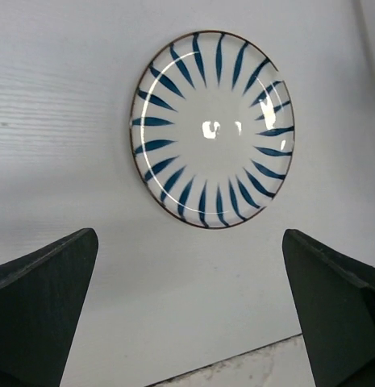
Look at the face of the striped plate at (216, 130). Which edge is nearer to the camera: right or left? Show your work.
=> Normal (right, down, forward): (0.44, 0.10, -0.89)
Result: left
